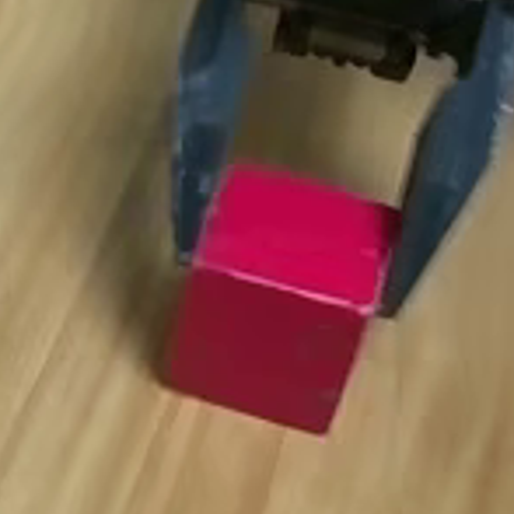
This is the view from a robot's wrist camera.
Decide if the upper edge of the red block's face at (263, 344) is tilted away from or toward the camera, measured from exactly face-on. toward the camera
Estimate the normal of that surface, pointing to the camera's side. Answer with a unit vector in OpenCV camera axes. [-0.23, 0.55, -0.80]
